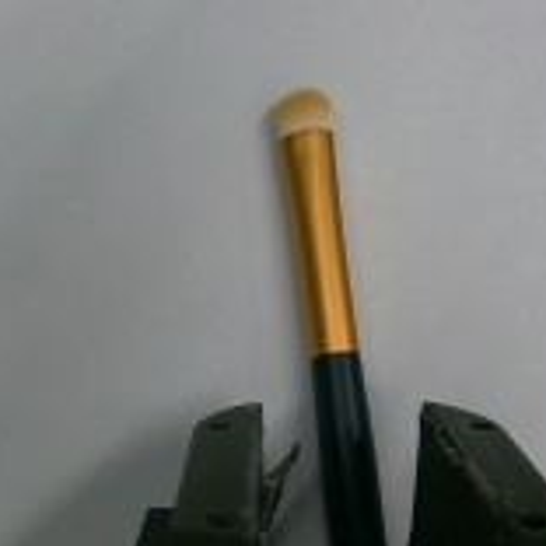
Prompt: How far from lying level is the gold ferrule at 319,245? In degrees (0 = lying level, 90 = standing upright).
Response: 1 deg.

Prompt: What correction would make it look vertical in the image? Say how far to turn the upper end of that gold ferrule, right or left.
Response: Turn it 7 deg right.

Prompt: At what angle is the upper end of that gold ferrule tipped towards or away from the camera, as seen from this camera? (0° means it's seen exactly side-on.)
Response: 18 deg away from the camera.

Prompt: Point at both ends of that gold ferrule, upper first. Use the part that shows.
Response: 304,130 and 333,354

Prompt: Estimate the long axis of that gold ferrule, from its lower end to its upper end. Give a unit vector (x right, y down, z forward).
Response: x=-0.12, y=-0.95, z=0.27

